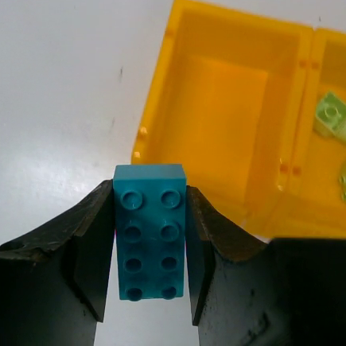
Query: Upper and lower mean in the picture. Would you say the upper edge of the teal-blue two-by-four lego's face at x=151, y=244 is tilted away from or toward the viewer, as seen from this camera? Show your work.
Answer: Normal (right, down, forward): (0.08, 0.29, -0.95)
Result: toward
